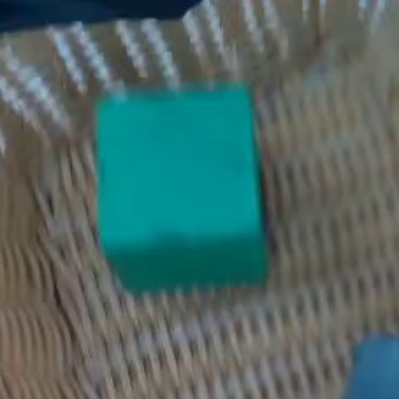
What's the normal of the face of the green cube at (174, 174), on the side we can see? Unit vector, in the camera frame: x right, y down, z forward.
(-0.09, -0.33, -0.94)

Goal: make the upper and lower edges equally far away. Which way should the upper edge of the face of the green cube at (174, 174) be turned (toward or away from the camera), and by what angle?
turn it toward the camera by 21°

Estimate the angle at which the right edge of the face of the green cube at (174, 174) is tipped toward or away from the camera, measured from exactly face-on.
toward by 7°

